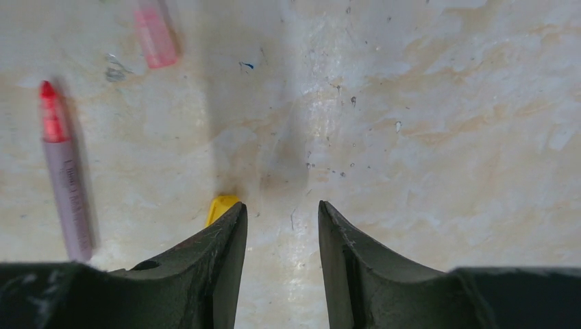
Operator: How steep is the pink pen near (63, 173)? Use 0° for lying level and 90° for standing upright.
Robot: 2 degrees
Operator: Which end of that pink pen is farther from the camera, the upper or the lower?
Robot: lower
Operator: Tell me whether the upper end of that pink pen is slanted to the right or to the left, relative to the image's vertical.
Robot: left
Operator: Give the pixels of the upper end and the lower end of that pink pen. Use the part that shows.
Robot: (46, 81) and (81, 262)
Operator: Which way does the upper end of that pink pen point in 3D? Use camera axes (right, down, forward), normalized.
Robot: [0.17, -0.89, -0.43]
